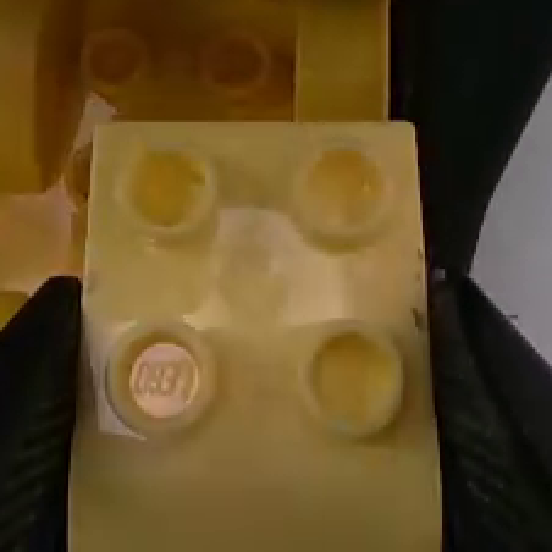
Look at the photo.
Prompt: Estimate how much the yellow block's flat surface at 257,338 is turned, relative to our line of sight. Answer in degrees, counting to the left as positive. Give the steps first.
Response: Normal (right, down, forward): x=0.01, y=-0.12, z=-0.99
Result: 1

